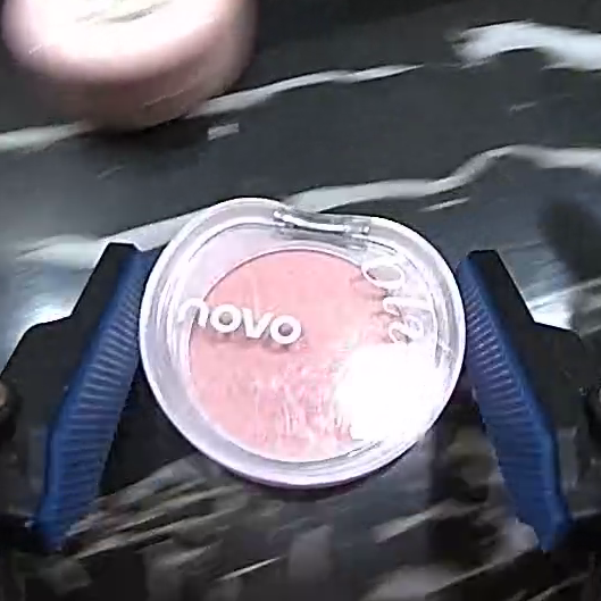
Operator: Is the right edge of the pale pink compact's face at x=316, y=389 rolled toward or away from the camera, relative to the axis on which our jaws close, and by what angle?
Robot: 2 degrees toward the camera
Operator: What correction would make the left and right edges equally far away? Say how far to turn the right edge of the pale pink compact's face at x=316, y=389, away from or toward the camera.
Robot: turn it 1 degree toward the camera
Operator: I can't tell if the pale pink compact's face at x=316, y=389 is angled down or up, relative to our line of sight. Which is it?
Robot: up
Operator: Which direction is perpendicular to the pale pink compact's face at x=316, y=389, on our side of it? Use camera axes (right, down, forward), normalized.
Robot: [-0.01, -0.33, -0.94]
